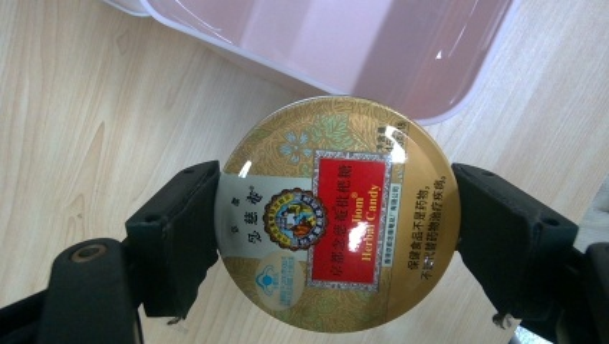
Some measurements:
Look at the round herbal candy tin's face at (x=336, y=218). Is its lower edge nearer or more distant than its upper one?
more distant

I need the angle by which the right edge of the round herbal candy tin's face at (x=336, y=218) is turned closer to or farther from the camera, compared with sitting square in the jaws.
3 deg closer to the camera

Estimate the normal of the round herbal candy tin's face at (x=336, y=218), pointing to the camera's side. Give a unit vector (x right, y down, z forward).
(-0.05, 0.14, -0.99)

